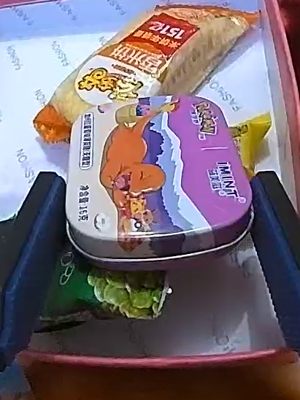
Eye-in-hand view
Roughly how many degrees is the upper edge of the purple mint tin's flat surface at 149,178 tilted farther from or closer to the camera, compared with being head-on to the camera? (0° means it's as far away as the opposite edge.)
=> 38 degrees farther
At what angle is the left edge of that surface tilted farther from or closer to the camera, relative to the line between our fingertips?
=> 4 degrees farther
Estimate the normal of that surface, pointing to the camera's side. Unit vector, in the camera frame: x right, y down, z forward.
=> (-0.08, -0.57, -0.82)
